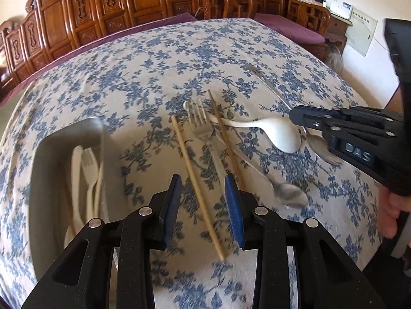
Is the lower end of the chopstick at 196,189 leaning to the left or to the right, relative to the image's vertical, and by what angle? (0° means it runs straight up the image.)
19° right.

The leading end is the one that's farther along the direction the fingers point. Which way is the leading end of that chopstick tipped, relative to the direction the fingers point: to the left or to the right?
Left.

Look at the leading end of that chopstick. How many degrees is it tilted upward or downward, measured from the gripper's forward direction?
38° up.

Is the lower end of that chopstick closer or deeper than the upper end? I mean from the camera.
Closer.

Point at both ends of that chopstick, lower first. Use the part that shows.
223,260 and 173,115

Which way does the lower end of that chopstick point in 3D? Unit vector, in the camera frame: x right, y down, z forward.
[0.33, 0.82, -0.47]

